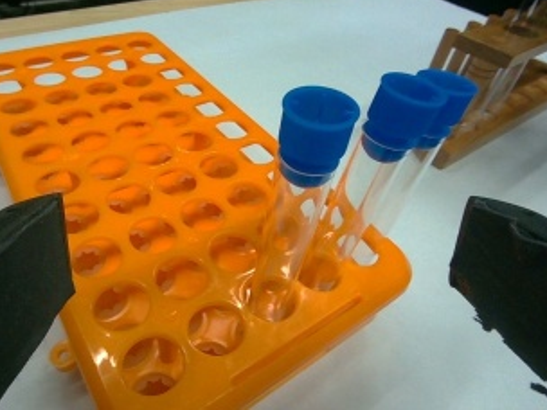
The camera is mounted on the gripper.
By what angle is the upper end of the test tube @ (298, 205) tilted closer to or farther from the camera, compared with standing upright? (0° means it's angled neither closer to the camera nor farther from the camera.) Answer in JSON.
{"direction": "closer", "degrees": 7}
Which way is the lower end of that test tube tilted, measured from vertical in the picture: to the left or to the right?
Left
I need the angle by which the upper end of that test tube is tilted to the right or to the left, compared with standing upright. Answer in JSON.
{"direction": "left", "degrees": 2}
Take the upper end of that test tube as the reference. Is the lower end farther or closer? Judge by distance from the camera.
Farther
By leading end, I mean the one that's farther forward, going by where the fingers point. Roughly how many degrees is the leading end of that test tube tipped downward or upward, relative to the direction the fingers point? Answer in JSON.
{"direction": "down", "degrees": 57}
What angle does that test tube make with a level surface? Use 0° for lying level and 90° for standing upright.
83°
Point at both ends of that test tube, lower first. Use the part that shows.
(267, 320) and (328, 87)
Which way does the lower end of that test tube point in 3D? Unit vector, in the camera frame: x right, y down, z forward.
x=-0.11, y=0.61, z=0.78
